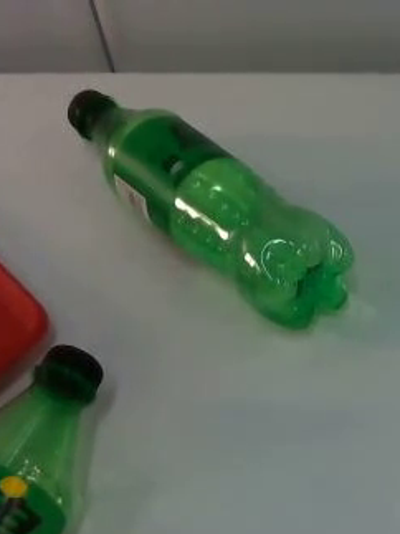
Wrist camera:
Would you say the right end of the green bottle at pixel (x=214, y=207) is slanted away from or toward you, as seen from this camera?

toward me

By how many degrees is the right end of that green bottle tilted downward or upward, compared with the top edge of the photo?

downward by 38°

